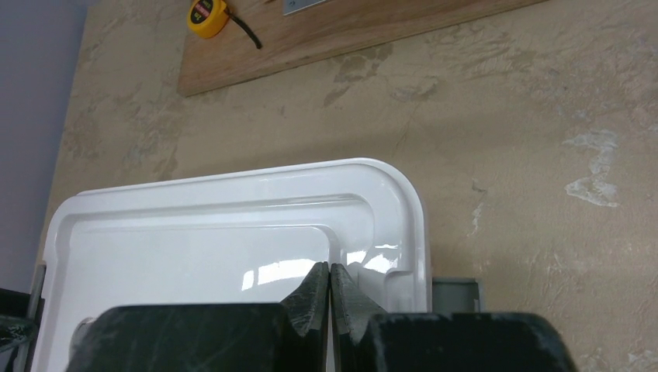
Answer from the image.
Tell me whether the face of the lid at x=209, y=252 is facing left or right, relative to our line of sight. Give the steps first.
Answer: Normal (right, down, forward): [-0.41, -0.20, -0.89]
Result: left
